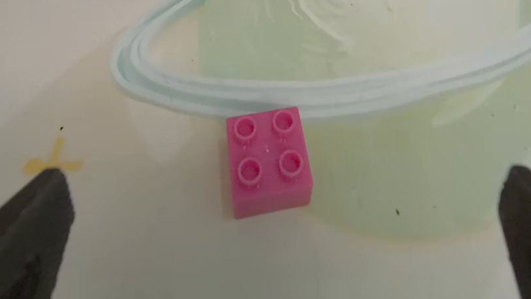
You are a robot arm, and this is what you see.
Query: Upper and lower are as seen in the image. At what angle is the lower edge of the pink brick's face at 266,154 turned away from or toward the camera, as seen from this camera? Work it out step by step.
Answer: Normal (right, down, forward): [-0.05, -0.37, -0.93]
Result: 22° toward
